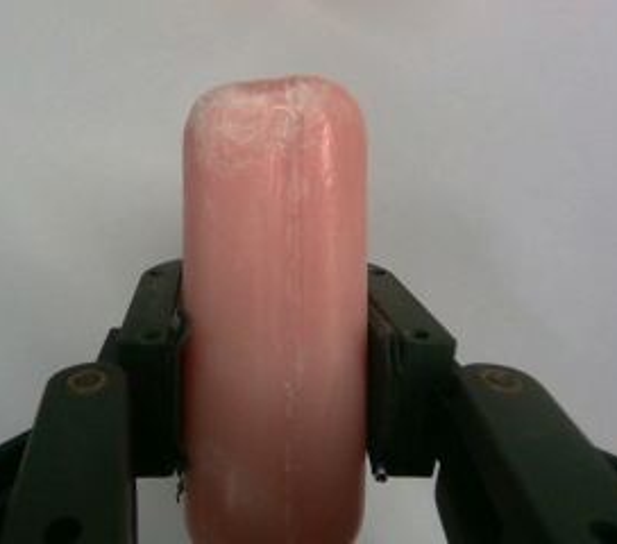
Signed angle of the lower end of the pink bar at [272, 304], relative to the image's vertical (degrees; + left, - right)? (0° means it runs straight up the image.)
0
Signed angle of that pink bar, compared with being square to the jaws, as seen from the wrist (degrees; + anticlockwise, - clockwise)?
1
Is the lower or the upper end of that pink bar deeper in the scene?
the lower end
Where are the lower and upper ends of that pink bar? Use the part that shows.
[274, 543] and [271, 79]
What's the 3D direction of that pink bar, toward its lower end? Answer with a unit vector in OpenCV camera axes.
(0.00, 1.00, 0.09)
